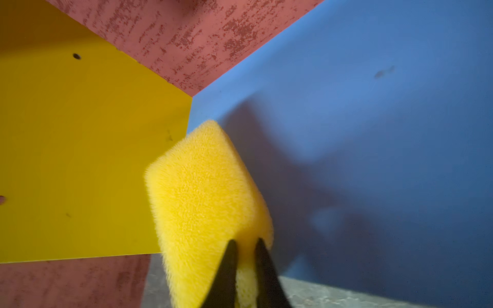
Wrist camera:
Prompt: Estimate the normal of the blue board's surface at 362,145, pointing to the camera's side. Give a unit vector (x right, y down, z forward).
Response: x=-0.64, y=-0.31, z=-0.71

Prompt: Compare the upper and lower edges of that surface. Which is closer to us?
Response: the lower edge

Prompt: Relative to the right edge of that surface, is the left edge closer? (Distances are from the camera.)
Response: no

